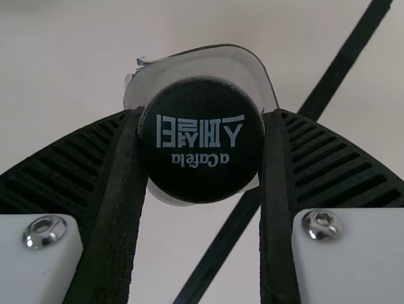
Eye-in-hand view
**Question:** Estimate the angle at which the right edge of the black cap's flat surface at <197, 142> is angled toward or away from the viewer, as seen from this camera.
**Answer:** 5° toward

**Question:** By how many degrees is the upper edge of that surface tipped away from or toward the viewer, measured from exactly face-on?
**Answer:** 10° toward

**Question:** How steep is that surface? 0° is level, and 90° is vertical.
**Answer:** 13°

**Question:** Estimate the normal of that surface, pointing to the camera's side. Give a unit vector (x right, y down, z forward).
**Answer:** (-0.07, 0.20, -0.98)

